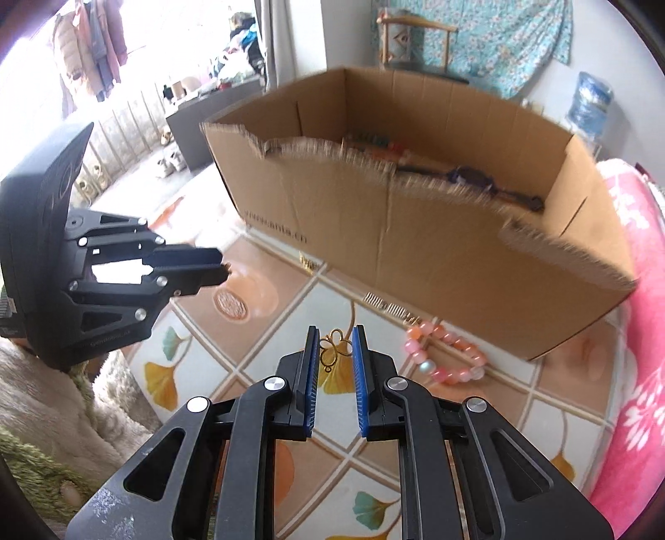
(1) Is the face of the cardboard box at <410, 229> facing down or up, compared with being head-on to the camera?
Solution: down
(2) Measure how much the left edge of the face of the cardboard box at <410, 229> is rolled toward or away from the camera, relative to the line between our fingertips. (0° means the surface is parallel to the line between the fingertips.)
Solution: away from the camera by 32°
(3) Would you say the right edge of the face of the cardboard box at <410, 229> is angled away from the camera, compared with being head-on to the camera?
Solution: no
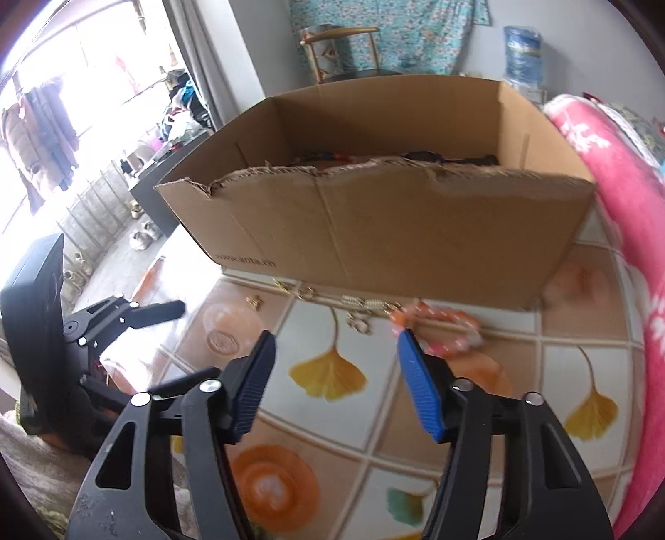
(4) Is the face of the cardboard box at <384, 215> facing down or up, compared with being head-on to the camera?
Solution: down
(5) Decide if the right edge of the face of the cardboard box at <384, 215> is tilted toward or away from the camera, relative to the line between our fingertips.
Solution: toward the camera
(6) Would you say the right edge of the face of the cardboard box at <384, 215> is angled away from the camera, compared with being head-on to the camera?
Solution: no
